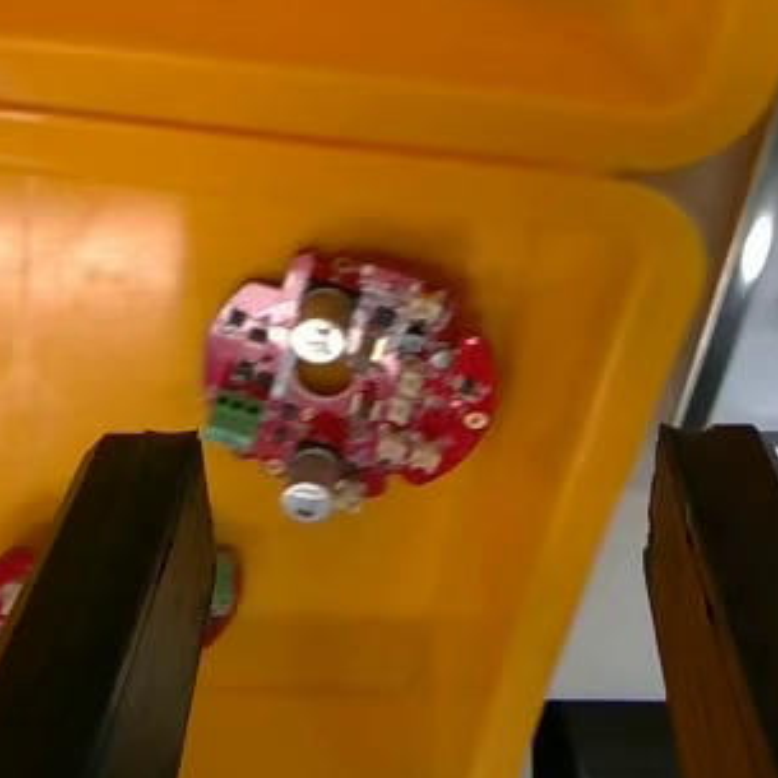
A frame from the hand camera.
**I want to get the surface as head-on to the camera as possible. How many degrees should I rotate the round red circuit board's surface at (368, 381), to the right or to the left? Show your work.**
Normal (right, down, forward): [-0.12, 0.68, -0.72]
Result: Turn it right by 10 degrees.

